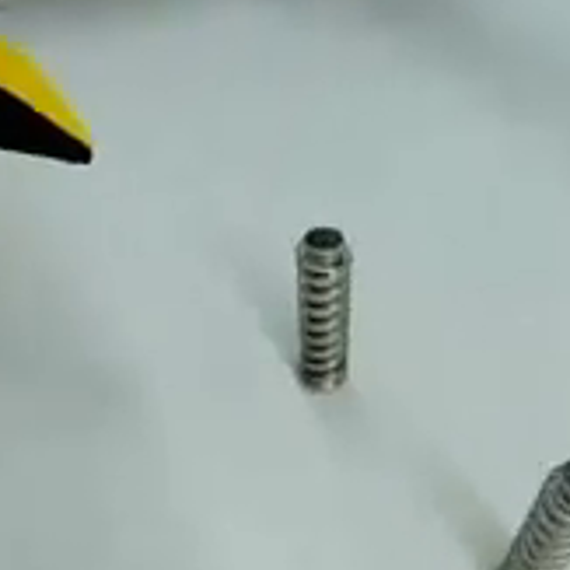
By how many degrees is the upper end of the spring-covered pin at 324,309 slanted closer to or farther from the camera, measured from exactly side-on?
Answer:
Closer to the camera by 45°.
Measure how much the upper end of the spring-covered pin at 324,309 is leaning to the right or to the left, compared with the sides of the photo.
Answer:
To the left by 1°.
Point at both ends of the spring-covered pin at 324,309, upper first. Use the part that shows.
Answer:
322,228 and 325,389
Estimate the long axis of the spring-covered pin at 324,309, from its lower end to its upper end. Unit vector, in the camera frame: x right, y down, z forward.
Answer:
x=-0.05, y=-0.73, z=-0.68
